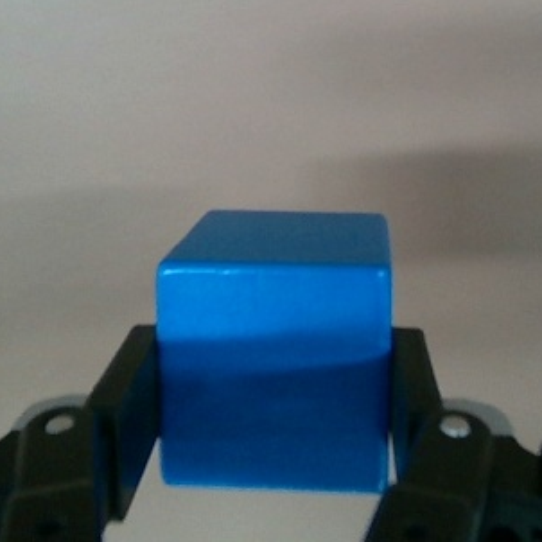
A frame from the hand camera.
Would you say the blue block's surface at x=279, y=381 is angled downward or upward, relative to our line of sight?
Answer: down
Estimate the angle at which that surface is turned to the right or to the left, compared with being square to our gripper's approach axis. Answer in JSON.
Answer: {"direction": "left", "degrees": 4}
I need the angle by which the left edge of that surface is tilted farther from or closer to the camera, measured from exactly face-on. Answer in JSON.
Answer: {"direction": "farther", "degrees": 8}
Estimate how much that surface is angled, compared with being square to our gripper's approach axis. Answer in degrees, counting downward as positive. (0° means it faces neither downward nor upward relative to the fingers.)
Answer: -4
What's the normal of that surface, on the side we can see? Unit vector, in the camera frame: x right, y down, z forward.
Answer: (-0.14, 0.26, -0.96)
